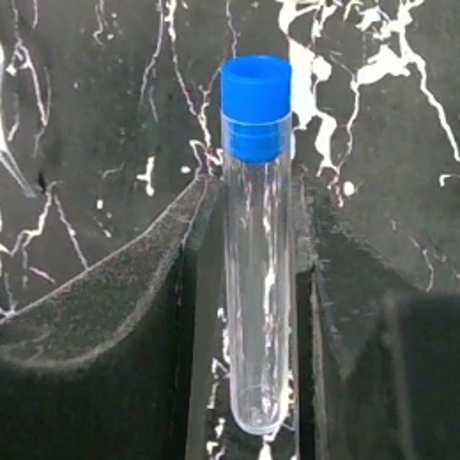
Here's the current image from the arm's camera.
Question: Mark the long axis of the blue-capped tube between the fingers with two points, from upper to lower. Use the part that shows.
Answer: [254, 55] and [263, 434]

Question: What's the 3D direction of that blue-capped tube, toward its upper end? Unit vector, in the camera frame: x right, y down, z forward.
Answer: (-0.04, -0.85, -0.53)

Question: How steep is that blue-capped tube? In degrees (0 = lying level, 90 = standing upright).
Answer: 16 degrees

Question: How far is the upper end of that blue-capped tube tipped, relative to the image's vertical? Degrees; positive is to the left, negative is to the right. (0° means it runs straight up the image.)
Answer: 1

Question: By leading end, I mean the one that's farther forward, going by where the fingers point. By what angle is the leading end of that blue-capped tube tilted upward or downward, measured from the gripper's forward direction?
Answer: 63 degrees up

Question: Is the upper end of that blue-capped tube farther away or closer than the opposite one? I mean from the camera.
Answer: closer

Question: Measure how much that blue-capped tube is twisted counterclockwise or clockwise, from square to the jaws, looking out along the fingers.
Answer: 0 degrees

